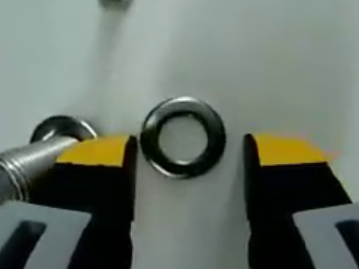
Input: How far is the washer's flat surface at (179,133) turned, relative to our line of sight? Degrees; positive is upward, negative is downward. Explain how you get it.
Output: Normal (right, down, forward): x=-0.03, y=0.17, z=-0.98
Result: -10
